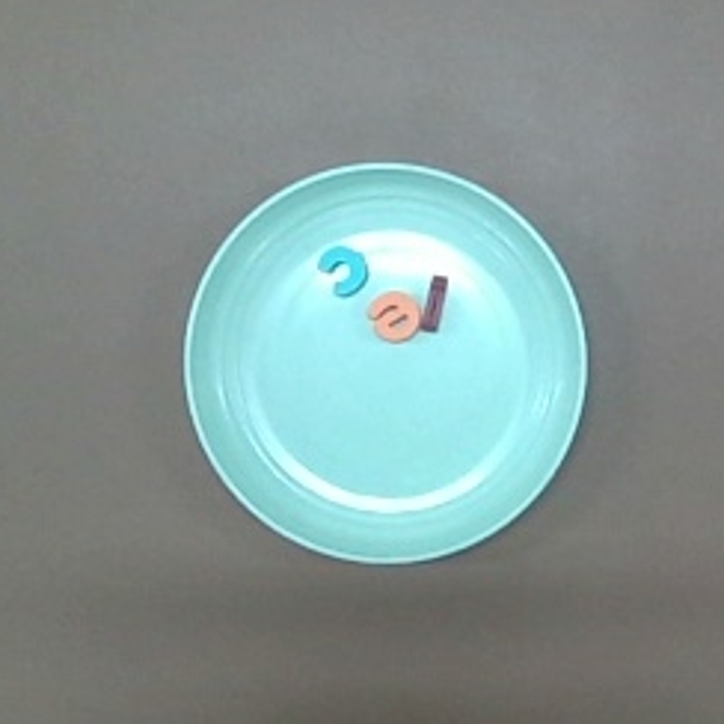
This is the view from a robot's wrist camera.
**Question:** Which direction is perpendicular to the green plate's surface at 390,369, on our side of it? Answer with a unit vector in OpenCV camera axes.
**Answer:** (-0.10, 0.02, -1.00)

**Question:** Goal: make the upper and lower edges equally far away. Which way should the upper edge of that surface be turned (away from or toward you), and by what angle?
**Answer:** Turn it 1 deg away from me.

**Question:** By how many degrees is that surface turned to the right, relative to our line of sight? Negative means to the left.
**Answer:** -4

